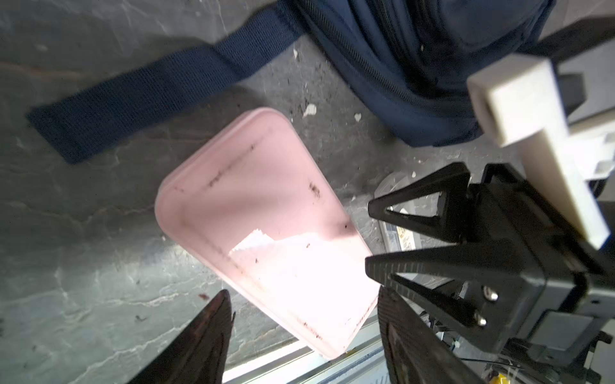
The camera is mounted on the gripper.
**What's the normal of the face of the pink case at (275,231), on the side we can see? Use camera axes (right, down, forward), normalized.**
(0.52, 0.20, -0.83)

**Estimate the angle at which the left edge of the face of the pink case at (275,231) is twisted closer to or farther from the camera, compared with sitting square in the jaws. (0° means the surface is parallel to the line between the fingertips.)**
closer to the camera by 30°

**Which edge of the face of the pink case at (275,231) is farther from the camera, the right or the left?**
the right edge

